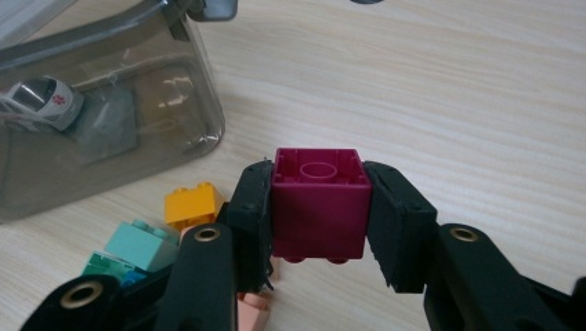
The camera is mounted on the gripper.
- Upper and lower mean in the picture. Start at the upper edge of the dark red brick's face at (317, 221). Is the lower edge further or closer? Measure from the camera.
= further
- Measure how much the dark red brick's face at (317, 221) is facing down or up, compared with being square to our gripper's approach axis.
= 4° down
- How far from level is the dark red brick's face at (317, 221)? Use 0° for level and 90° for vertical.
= 49°
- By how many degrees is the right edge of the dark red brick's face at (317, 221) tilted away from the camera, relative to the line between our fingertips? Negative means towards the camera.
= -4
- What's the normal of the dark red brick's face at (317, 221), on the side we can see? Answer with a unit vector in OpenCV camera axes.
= x=-0.06, y=0.37, z=-0.93
